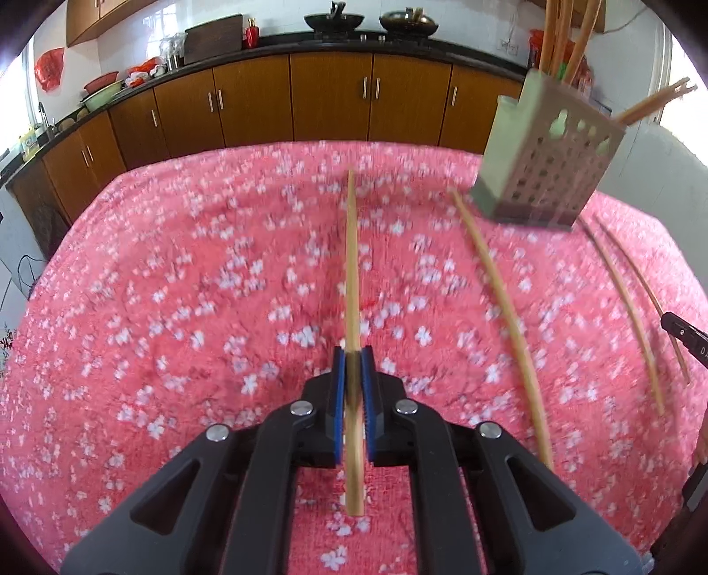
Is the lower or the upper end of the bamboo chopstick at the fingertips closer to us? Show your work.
Ends: upper (350, 170); lower (355, 516)
Axis, lower to upper (right, down, forward): x=-0.01, y=-0.76, z=0.65
Result: The lower end.
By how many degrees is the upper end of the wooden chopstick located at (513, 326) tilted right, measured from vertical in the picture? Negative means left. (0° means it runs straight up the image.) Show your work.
Ends: upper (450, 187); lower (547, 472)
Result: -19
